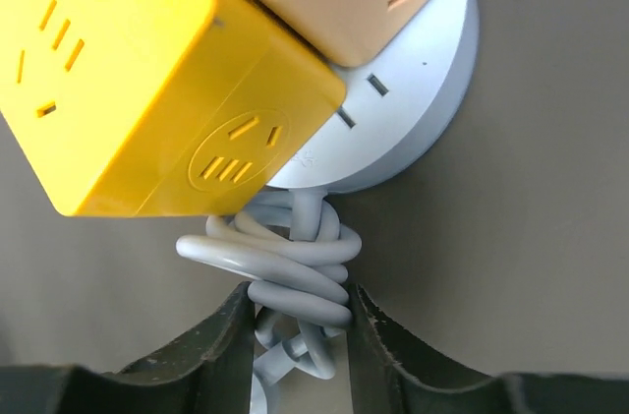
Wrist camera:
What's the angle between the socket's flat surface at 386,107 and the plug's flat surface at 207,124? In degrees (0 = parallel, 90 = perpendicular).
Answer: 86°
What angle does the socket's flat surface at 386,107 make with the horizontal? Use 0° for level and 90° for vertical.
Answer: 1°
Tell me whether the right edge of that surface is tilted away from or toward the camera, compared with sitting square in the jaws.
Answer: toward
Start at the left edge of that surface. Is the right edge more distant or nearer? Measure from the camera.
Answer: nearer
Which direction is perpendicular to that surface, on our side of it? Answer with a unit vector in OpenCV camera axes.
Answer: [-0.43, 0.02, -0.90]
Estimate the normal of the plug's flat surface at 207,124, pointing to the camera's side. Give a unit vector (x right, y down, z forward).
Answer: [0.57, 0.75, -0.35]
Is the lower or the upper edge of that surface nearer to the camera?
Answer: upper
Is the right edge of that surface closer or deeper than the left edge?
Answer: deeper
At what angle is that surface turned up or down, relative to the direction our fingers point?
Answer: 19° down
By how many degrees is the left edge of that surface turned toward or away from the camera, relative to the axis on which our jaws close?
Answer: 35° toward
